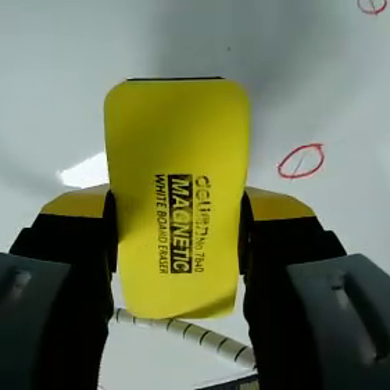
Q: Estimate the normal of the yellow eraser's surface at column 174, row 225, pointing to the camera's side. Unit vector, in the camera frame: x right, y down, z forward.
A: x=0.09, y=0.37, z=-0.92
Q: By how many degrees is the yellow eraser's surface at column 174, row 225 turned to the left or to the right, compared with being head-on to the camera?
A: Right by 1°.
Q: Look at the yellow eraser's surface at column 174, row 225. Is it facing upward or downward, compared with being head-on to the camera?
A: Down.
